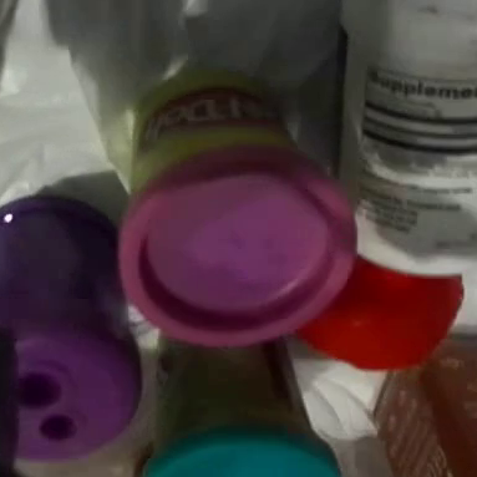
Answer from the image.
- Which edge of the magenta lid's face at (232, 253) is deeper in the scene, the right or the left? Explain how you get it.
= Normal (right, down, forward): (0.13, 0.60, -0.79)
Result: right
